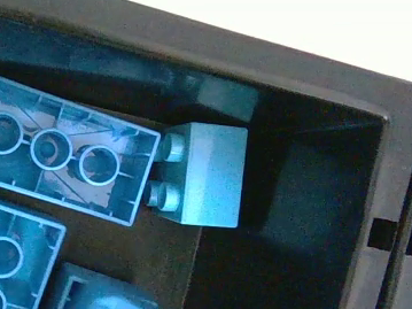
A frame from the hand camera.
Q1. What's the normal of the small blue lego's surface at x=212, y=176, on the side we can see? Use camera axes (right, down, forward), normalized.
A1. x=0.39, y=-0.01, z=-0.92

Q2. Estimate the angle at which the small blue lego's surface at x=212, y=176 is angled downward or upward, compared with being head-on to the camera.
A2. 2 deg down

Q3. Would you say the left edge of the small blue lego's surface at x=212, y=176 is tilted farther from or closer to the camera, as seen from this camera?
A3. closer

